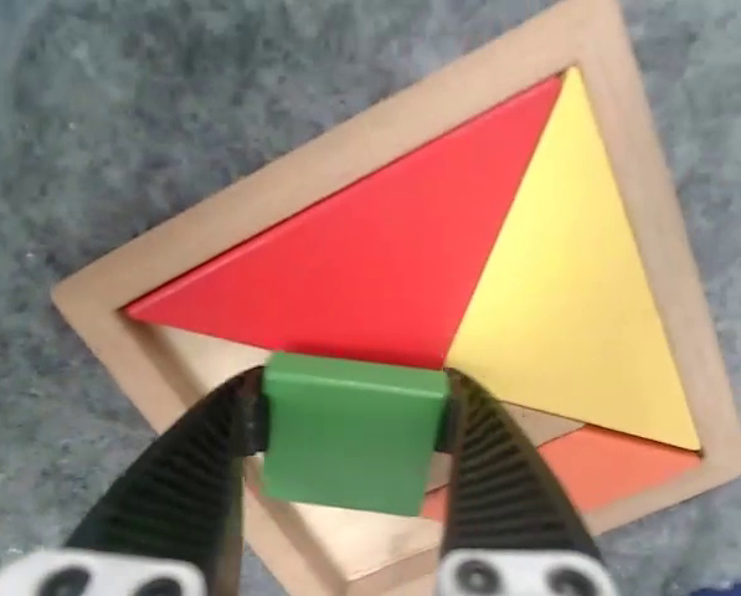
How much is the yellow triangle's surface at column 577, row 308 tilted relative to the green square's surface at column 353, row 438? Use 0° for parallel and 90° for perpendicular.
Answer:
8 degrees
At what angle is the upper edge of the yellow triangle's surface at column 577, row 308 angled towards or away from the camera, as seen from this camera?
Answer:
25 degrees towards
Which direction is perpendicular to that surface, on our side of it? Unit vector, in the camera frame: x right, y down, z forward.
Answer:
x=0.04, y=0.38, z=-0.92
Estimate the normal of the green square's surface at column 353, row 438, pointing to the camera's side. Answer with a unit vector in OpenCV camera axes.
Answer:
x=-0.06, y=0.47, z=-0.88
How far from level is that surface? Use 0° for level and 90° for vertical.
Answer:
10 degrees
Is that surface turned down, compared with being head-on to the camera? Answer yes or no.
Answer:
yes
